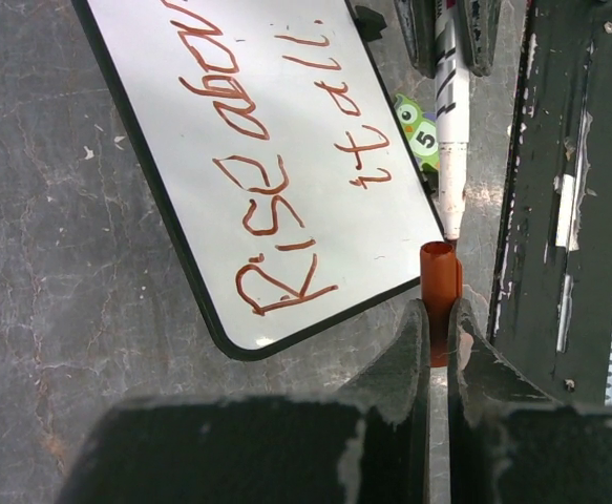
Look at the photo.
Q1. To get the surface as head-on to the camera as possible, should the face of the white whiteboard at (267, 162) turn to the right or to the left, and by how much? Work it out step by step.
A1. Normal (right, down, forward): x=0.53, y=-0.31, z=-0.79
Result: Turn it to the left by 33 degrees.

